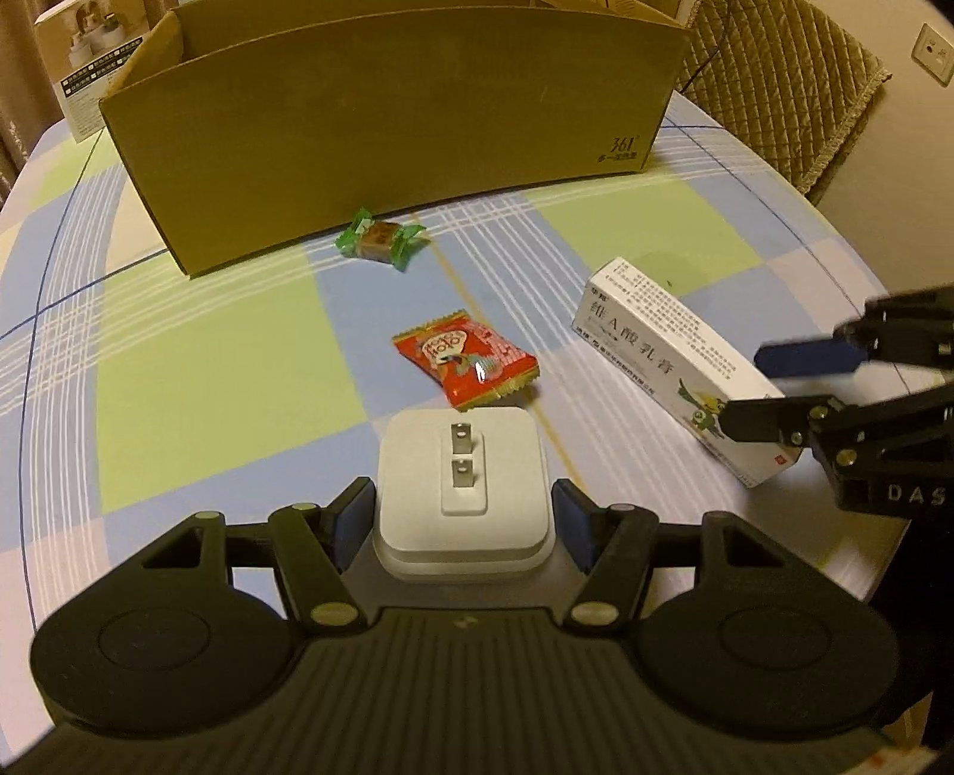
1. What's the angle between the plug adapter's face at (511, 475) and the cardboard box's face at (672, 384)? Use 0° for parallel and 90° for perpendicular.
87°
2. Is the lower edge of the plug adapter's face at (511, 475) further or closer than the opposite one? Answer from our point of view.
closer
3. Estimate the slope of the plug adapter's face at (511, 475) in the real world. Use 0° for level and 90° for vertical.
7°
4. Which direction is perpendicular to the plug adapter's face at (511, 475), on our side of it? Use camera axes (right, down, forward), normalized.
x=0.02, y=-0.57, z=-0.82
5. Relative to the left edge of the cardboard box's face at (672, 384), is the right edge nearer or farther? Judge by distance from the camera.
nearer
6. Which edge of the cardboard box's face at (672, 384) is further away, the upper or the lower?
lower
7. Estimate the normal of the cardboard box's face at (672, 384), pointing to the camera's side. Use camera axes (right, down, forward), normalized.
x=-0.73, y=0.58, z=-0.36
